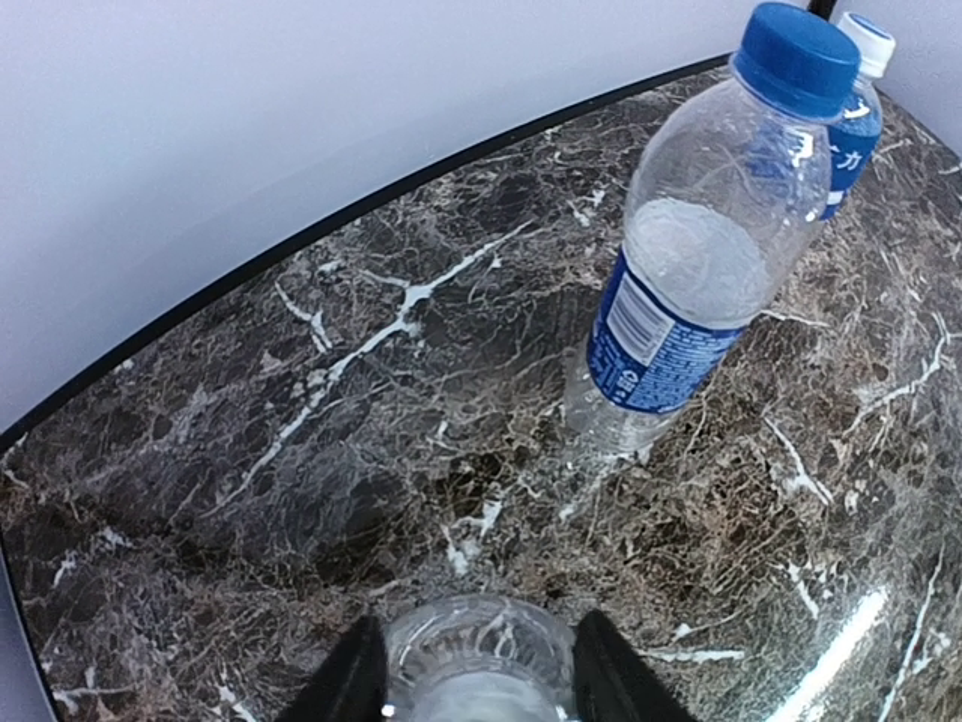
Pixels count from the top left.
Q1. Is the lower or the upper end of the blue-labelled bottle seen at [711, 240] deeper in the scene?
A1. The lower end

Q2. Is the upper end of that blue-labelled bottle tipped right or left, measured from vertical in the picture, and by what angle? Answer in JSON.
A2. {"direction": "right", "degrees": 27}

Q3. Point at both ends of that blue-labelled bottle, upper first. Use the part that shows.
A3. [813, 14] and [587, 454]

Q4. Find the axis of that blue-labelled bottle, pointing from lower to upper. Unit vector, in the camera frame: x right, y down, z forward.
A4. (0.06, -0.54, -0.84)

